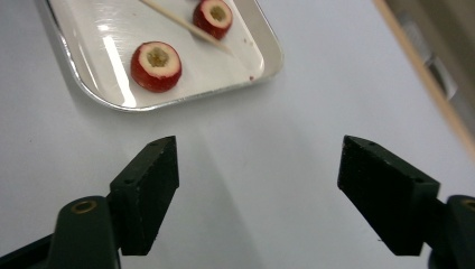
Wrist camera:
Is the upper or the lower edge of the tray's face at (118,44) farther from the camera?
upper
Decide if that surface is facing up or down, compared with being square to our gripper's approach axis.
up
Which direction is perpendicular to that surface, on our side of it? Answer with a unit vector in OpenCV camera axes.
[0.42, -0.33, -0.84]
